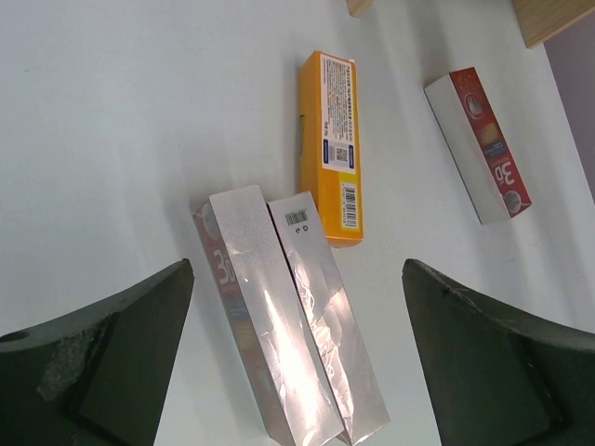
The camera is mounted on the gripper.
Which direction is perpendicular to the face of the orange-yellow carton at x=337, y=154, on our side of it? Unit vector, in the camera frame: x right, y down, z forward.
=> (0.43, -0.20, -0.88)
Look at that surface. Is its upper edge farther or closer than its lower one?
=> Farther.
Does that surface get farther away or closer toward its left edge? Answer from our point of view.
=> Closer.
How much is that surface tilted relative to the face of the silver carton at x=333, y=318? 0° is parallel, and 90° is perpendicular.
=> 1°.
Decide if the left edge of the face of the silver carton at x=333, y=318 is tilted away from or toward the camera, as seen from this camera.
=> Toward the camera.
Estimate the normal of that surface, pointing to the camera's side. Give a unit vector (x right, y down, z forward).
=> (0.45, -0.22, -0.87)
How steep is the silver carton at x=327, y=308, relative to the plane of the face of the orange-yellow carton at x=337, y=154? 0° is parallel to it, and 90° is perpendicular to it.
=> 0°.
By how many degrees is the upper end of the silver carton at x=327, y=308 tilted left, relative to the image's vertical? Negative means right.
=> 19
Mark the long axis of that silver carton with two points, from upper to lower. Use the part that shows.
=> x=287, y=196 and x=372, y=438
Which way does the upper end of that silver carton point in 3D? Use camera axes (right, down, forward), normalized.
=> (-0.33, -0.94, 0.06)
